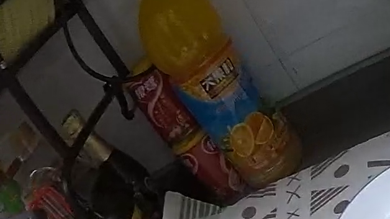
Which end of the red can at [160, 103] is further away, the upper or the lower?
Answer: Lower.
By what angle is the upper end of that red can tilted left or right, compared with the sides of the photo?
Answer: 31 degrees left.
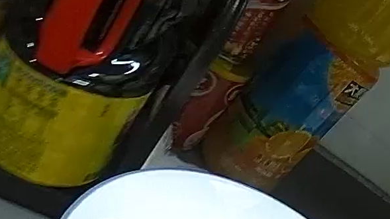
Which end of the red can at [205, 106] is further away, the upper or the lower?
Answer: Lower.
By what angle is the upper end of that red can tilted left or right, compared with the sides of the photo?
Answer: 33 degrees right.
